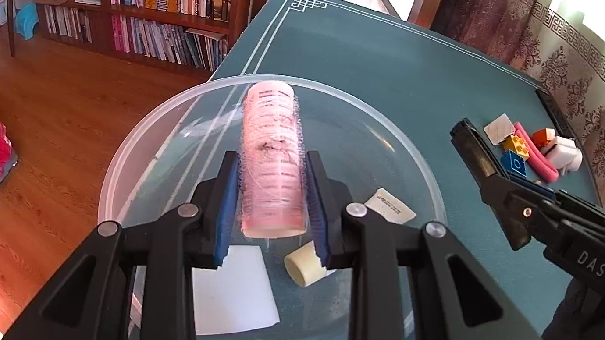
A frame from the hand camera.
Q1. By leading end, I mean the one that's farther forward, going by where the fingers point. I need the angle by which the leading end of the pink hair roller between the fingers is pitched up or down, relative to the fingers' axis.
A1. up by 41°

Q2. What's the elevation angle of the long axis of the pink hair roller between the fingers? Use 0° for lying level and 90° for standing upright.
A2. 15°

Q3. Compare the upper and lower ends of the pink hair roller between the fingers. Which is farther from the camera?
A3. the upper end

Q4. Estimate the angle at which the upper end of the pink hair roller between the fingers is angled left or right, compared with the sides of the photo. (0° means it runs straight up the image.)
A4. left by 2°

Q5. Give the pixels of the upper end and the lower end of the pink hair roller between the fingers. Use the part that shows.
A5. <269, 80> and <275, 239>

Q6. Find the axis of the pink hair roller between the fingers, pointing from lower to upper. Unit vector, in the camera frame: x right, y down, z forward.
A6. x=-0.09, y=-0.96, z=0.28

